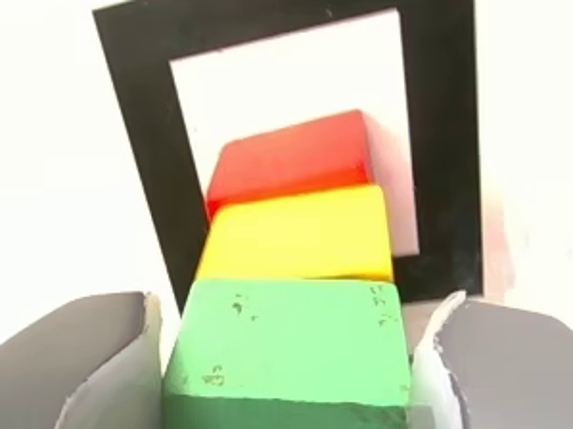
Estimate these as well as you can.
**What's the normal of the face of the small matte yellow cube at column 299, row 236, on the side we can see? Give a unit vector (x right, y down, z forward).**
(-0.12, -0.90, -0.41)

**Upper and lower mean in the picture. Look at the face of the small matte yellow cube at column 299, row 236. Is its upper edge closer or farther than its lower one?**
farther

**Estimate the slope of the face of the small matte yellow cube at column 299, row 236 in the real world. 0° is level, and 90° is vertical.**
90 deg

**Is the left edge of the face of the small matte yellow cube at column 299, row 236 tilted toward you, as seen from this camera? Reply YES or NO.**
NO

